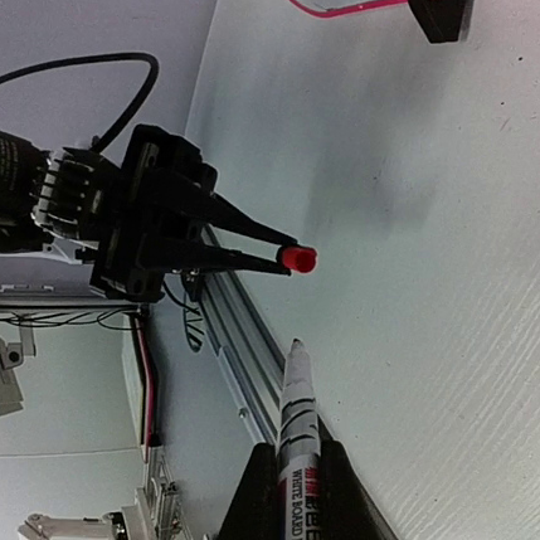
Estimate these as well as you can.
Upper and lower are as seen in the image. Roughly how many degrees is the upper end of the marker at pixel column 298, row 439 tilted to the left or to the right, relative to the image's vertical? 0°
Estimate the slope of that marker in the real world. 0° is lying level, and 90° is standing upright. 29°
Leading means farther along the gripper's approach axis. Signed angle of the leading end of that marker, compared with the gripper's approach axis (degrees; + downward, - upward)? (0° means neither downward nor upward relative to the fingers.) 14
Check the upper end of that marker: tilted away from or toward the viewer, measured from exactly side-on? Away
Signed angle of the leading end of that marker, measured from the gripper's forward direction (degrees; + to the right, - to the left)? 0
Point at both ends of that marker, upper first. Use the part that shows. column 298, row 339 and column 298, row 539
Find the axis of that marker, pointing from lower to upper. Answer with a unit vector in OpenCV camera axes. (0.07, -0.28, 0.96)
